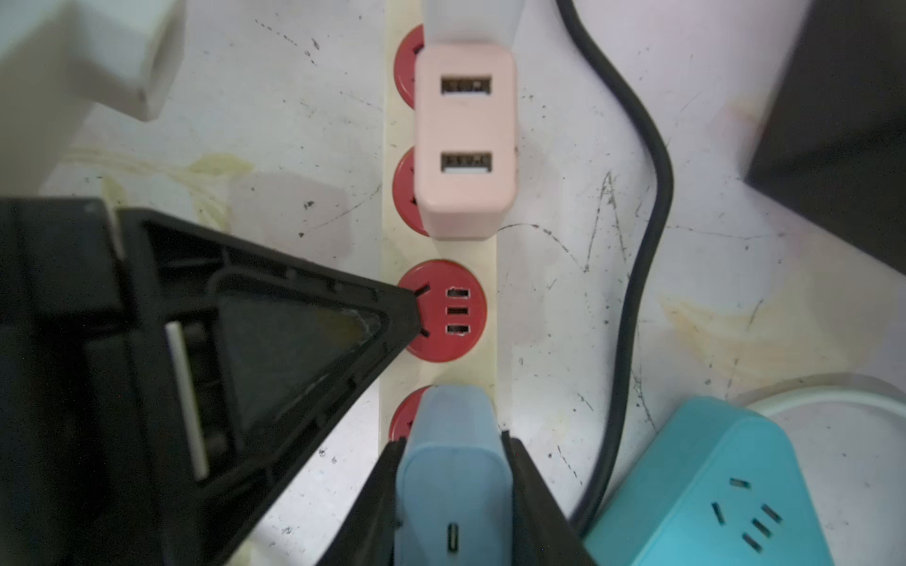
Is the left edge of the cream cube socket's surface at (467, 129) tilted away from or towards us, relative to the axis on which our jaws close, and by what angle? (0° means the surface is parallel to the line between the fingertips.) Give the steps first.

Normal (right, down, forward): (0.02, -0.06, -1.00)
Line between the fingertips: (1.00, 0.01, 0.01)
Result: towards us by 1 degree

